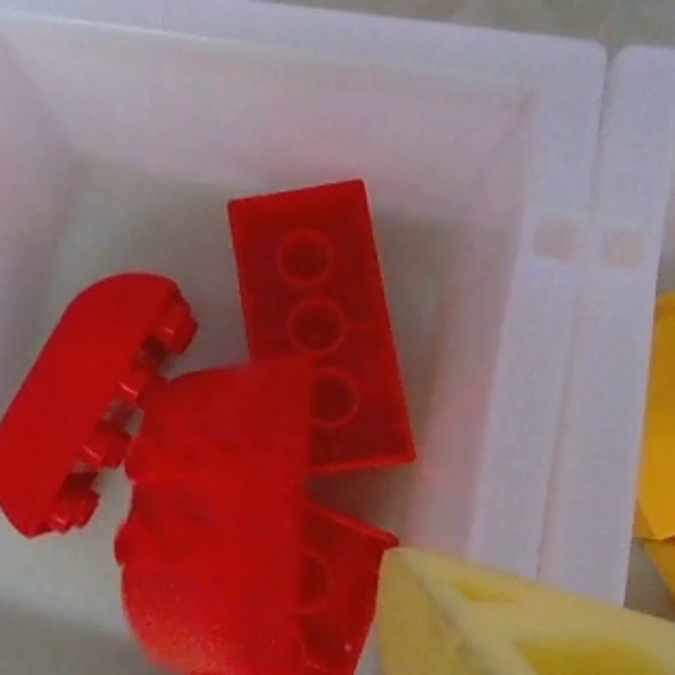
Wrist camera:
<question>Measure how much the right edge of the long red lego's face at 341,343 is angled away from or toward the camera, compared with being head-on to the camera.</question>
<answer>1° toward</answer>
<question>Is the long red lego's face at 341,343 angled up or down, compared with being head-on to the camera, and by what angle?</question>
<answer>7° up</answer>
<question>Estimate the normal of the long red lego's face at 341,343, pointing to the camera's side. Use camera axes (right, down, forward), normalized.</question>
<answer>x=-0.02, y=-0.13, z=-0.99</answer>
